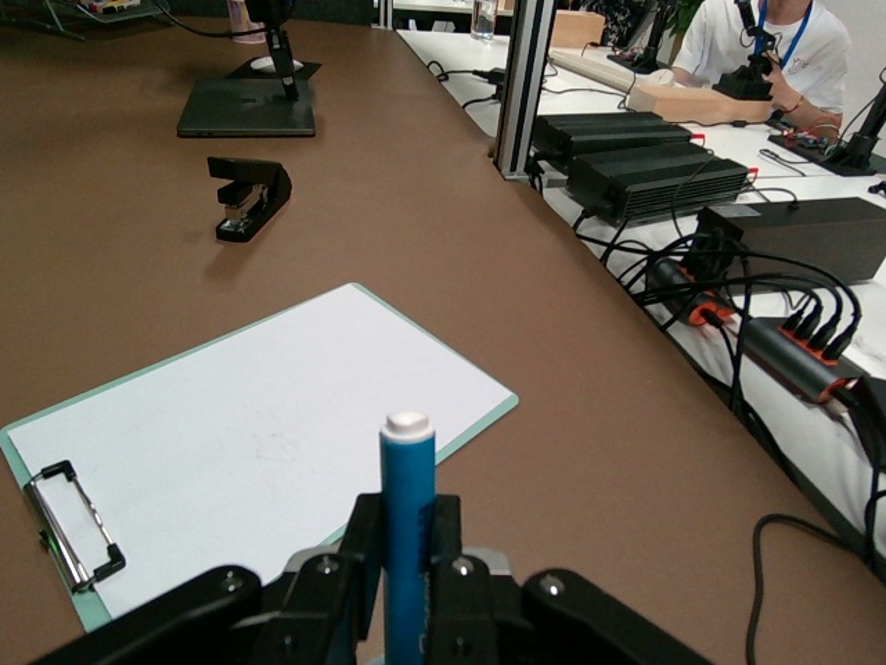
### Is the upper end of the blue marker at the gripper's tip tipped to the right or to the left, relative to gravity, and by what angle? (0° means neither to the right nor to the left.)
2° left.

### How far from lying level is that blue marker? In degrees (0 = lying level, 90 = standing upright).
60°.

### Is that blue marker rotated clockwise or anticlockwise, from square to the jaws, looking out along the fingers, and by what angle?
3° clockwise.

